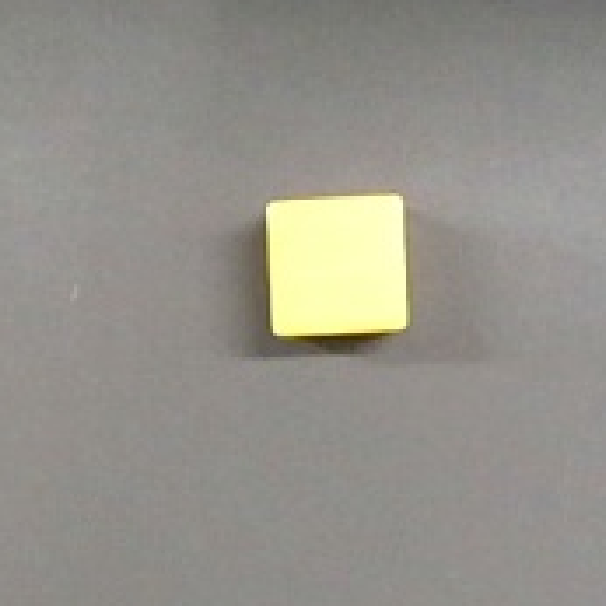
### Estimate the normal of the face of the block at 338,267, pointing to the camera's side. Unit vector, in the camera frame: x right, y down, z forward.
(0.01, -0.03, -1.00)

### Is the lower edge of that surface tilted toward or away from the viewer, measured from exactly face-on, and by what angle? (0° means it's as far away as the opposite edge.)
Toward by 3 deg

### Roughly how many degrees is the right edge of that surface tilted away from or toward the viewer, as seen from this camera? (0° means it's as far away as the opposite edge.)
Away by 2 deg

